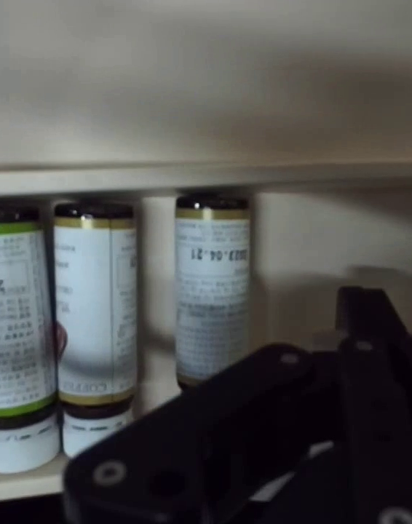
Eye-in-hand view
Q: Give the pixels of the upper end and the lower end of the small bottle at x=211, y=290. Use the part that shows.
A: x=211, y=194 and x=211, y=387
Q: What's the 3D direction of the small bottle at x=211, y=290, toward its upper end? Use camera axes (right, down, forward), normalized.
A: [0.00, -0.99, -0.14]
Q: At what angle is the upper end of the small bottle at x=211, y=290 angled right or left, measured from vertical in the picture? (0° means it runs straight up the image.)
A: 0°.
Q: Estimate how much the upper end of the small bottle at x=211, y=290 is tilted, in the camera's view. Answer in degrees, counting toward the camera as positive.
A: 12
